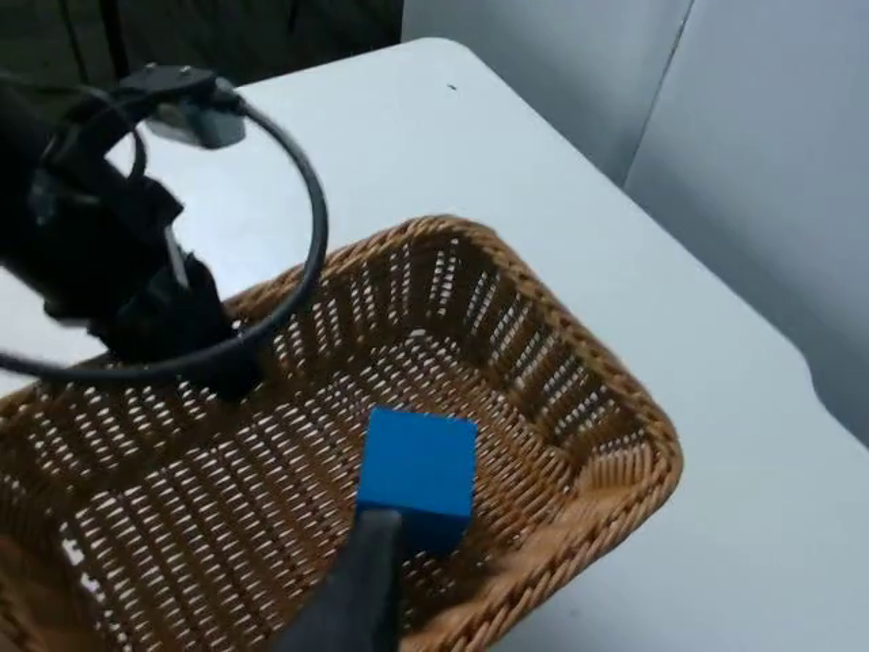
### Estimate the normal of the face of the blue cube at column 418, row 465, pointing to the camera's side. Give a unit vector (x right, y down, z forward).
[0.16, -0.60, -0.79]

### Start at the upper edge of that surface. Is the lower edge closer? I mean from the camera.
yes

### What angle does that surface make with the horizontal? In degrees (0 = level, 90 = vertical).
4°

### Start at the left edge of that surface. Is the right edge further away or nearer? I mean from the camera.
further away

